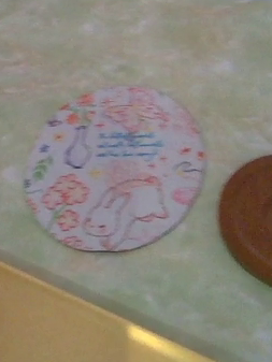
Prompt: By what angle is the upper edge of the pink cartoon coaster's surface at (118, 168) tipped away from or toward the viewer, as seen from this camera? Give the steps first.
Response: Normal (right, down, forward): [-0.16, -0.49, -0.86]
Result: 32° away from the viewer.

